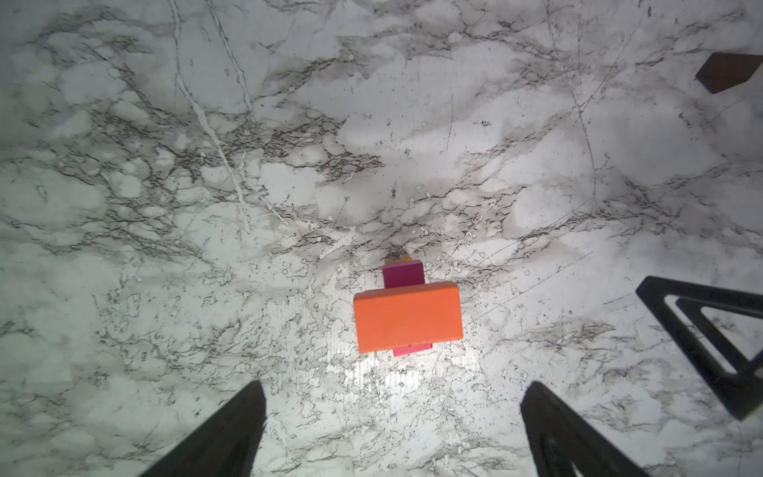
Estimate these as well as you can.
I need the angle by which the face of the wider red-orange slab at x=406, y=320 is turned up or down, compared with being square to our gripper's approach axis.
23 degrees up
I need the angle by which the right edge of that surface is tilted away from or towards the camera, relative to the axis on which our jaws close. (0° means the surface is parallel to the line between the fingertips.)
2 degrees away
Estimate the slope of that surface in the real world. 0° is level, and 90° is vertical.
1 degree
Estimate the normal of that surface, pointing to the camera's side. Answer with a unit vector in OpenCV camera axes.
[0.01, 0.04, -1.00]
